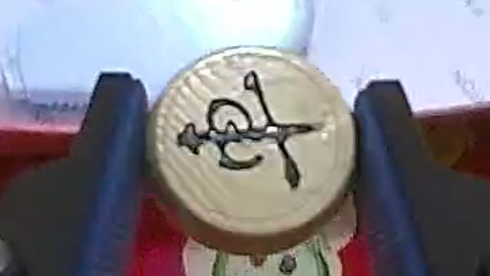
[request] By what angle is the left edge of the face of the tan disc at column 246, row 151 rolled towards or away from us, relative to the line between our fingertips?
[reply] 0 degrees
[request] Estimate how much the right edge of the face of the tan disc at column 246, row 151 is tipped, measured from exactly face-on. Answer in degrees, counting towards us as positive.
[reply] -1
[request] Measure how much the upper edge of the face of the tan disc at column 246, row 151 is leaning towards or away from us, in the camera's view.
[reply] 18 degrees away from us
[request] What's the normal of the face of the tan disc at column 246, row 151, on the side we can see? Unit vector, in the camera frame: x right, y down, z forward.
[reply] (0.02, -0.33, -0.94)
